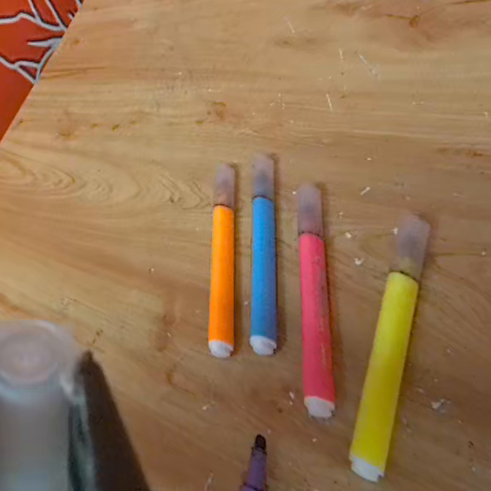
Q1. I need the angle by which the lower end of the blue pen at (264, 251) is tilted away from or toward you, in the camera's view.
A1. 31° toward me

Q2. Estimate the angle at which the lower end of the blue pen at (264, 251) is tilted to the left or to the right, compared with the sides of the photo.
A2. 0°

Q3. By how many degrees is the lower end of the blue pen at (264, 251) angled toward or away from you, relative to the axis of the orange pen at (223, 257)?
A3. 1° away from me

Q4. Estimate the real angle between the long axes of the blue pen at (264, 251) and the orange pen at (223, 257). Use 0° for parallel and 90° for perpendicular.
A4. 2°

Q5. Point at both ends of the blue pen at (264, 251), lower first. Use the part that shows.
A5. (264, 355) and (263, 156)

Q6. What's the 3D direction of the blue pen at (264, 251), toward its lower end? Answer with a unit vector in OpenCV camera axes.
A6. [-0.06, 0.86, -0.51]

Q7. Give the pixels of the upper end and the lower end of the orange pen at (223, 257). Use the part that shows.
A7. (225, 164) and (221, 358)

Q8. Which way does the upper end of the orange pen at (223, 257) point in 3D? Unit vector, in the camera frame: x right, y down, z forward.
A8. [0.03, -0.85, 0.53]

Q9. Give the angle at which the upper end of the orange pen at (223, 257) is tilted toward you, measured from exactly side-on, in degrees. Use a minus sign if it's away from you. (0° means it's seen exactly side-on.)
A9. -31

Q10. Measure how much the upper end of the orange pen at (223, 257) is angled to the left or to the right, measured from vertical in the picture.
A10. 1° to the right

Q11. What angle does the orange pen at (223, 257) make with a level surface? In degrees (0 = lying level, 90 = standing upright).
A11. 2°

